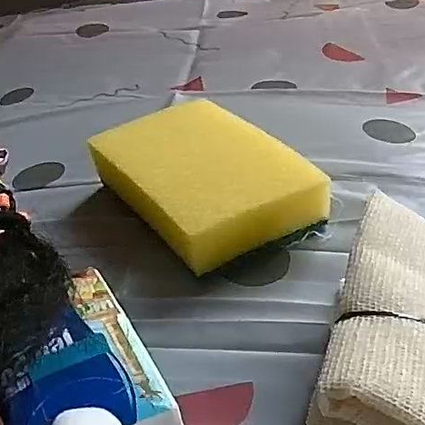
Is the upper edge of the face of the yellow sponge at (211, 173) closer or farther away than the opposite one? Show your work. Normal (right, down, forward): x=-0.10, y=-0.78, z=-0.62
Result: farther away
